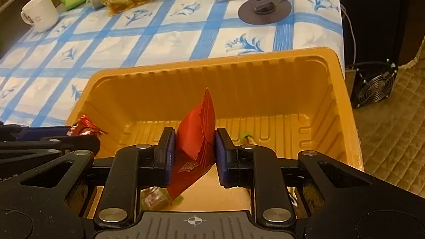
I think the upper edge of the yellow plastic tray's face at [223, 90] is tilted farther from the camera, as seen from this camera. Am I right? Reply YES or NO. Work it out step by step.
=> Normal (right, down, forward): (-0.19, 0.61, -0.77)
Result: NO
